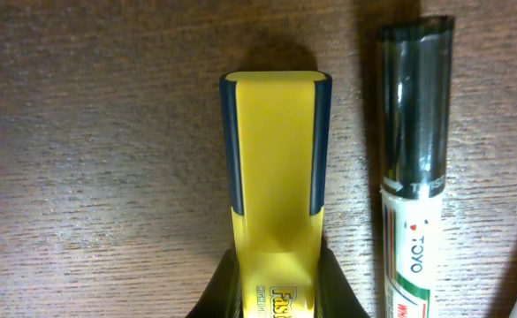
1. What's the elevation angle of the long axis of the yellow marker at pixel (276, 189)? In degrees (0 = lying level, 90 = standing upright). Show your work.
Ends: upper (271, 71); lower (282, 317)
Axis, lower to upper (right, down, forward): (-0.07, -0.91, -0.41)
Up: (-0.07, 0.47, -0.88)
Result: 4 degrees
